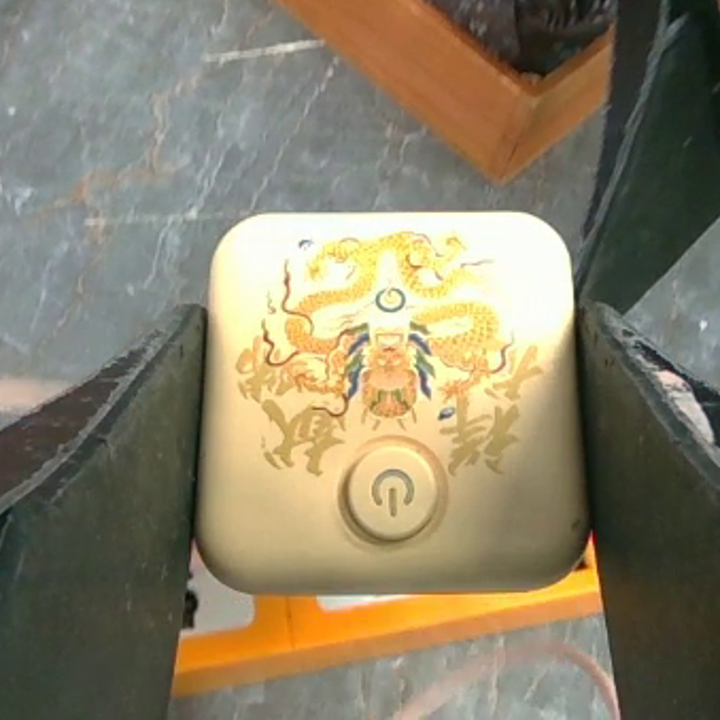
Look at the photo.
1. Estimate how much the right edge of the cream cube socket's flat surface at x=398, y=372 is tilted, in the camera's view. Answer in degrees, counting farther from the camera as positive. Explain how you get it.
Normal (right, down, forward): (-0.07, -0.07, -1.00)
Result: -2
